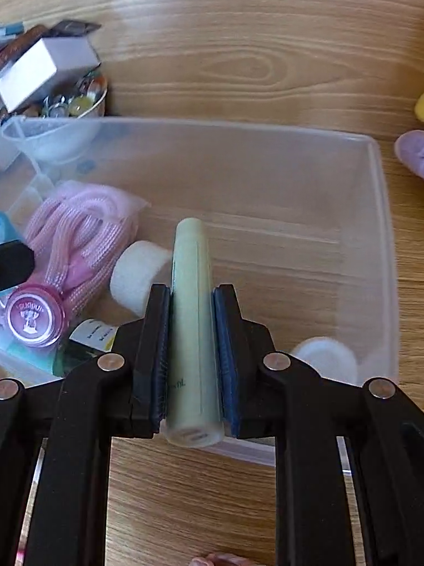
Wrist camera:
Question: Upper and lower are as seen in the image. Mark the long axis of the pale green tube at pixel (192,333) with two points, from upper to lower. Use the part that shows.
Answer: (189,218) and (194,447)

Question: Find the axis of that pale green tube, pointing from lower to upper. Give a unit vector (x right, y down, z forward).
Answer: [-0.06, -0.66, 0.75]

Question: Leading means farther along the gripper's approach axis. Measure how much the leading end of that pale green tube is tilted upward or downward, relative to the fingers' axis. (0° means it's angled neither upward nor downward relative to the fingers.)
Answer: Up by 15°

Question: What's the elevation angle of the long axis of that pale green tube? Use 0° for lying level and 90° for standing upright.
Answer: 16°

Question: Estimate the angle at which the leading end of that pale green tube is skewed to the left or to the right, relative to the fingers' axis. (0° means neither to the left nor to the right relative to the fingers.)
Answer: 0°

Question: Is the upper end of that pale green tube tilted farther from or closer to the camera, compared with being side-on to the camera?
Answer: Farther

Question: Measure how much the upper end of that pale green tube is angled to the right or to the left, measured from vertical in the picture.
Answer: Left by 1°

